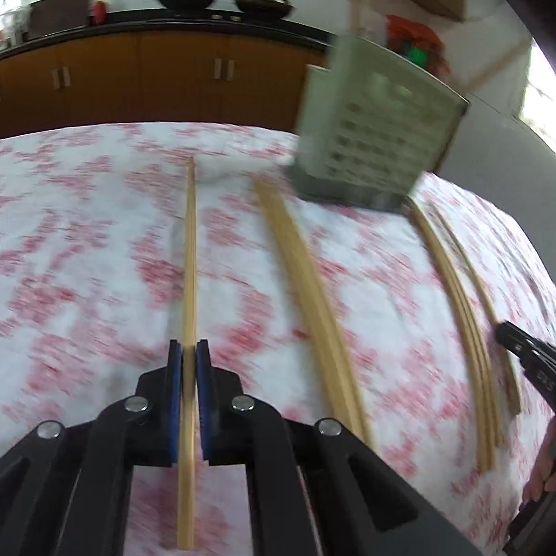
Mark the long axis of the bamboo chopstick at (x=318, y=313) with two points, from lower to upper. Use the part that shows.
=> (x=356, y=453) and (x=259, y=178)
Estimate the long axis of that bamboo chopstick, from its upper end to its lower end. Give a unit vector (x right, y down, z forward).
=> (0.27, 0.78, -0.56)
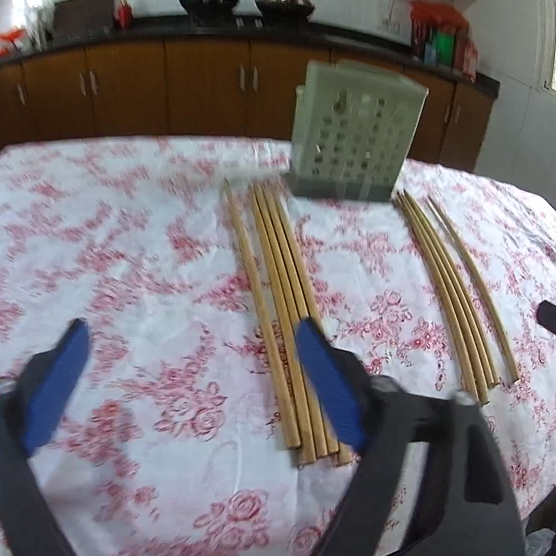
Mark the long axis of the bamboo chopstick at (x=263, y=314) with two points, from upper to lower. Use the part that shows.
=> (x=225, y=181) and (x=294, y=448)
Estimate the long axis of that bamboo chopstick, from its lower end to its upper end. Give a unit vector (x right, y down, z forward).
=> (-0.26, -0.72, 0.65)
